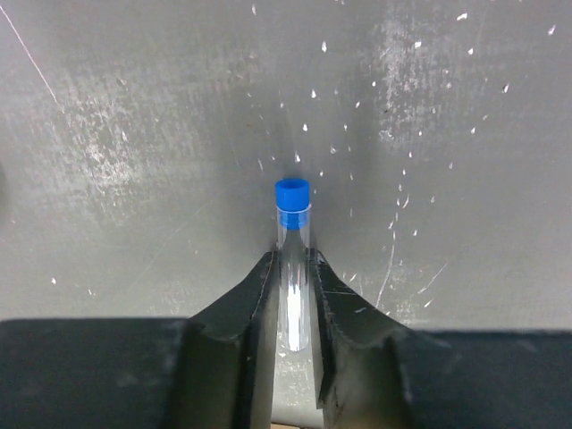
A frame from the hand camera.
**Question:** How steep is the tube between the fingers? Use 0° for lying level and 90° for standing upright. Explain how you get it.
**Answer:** Ends: upper (294, 179); lower (293, 351)
Axis, lower to upper (right, down, forward): x=0.00, y=-0.88, z=-0.47
Up: x=0.00, y=0.44, z=-0.90
Result: 2 degrees

